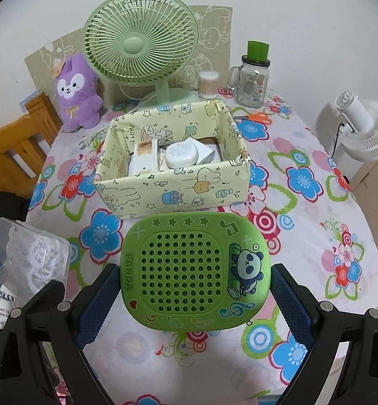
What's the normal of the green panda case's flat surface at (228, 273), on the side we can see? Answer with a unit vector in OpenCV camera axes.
[-0.05, -0.33, -0.94]
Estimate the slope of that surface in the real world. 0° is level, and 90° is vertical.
12°
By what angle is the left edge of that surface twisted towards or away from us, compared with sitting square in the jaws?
1° away
